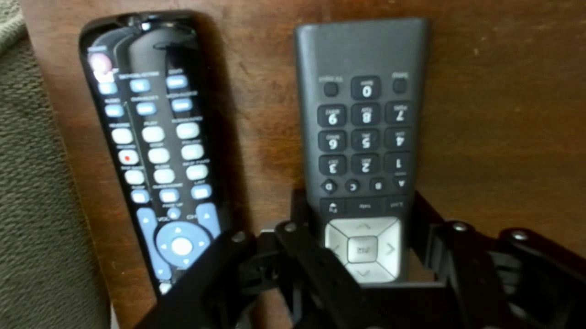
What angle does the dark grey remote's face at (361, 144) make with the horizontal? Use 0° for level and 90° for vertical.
4 degrees
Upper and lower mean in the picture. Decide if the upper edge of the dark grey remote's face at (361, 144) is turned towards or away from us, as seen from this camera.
towards
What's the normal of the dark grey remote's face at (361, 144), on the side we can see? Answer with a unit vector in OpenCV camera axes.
(0.00, 0.31, -0.95)
